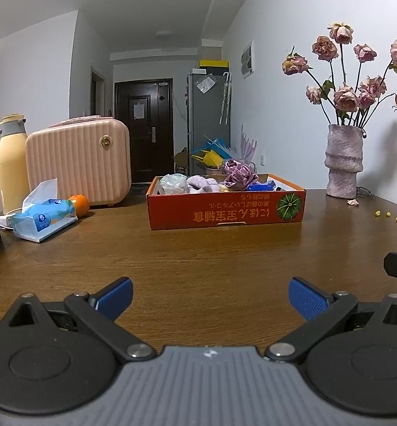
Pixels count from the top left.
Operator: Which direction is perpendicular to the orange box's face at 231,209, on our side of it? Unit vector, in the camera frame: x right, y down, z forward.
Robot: [0.09, 0.35, -0.93]
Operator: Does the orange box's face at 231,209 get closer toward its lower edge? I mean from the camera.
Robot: No
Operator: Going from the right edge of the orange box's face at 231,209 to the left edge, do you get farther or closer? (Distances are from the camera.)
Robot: Closer
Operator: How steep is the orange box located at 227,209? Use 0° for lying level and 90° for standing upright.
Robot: 1 degree
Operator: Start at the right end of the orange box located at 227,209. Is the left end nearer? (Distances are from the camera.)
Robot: Yes
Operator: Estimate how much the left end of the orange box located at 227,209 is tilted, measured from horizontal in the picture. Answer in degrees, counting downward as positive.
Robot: 4
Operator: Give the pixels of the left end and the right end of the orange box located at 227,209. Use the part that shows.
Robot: 147,215 and 306,204
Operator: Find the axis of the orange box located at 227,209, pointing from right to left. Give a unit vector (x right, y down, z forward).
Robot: [-0.99, 0.07, -0.12]
